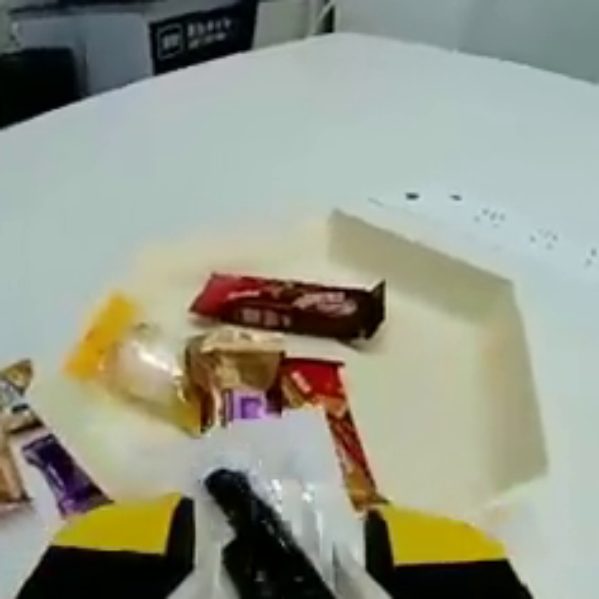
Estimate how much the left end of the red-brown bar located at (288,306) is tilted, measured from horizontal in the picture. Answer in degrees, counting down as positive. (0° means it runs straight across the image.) -9
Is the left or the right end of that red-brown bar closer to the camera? right
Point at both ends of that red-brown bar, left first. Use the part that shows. (193,291) and (384,320)
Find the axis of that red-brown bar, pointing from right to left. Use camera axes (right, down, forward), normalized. x=-0.97, y=-0.14, z=0.22
